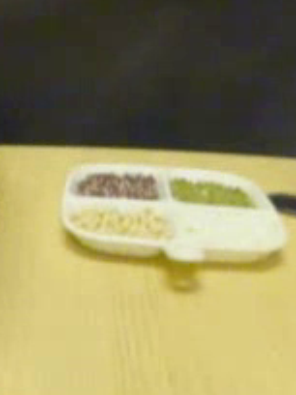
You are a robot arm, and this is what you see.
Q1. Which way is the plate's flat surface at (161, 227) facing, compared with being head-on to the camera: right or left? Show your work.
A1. Normal (right, down, forward): x=0.12, y=-0.90, z=-0.43
Result: right

